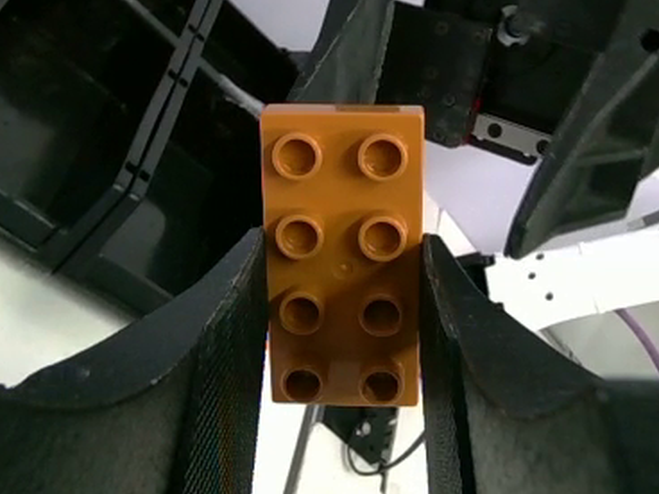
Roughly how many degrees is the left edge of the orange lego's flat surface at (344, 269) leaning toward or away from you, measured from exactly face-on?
away by 4°

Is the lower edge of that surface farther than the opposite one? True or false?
true

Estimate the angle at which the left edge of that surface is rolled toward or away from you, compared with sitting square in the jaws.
away by 1°

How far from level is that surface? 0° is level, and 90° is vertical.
68°

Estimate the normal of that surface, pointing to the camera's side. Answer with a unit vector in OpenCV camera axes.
x=-0.09, y=0.30, z=-0.95

